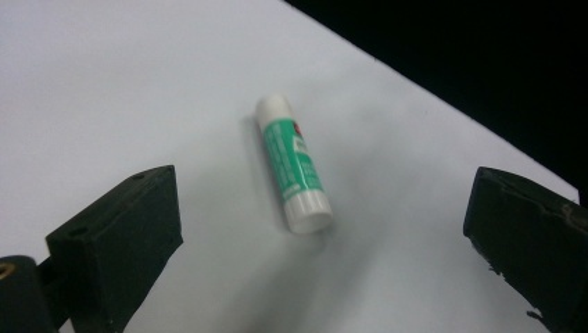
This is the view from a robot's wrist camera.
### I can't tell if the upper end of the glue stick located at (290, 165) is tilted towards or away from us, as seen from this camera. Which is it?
away

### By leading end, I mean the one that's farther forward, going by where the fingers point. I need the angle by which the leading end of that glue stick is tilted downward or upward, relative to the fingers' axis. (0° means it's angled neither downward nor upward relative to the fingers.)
up by 38°

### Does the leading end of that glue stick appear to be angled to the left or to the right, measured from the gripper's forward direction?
left

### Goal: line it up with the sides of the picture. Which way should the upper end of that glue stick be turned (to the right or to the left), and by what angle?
turn it right by 20°

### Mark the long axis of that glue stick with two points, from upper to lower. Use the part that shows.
(266, 97) and (315, 232)

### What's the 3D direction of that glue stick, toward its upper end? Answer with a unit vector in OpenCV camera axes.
[-0.29, -0.79, 0.54]

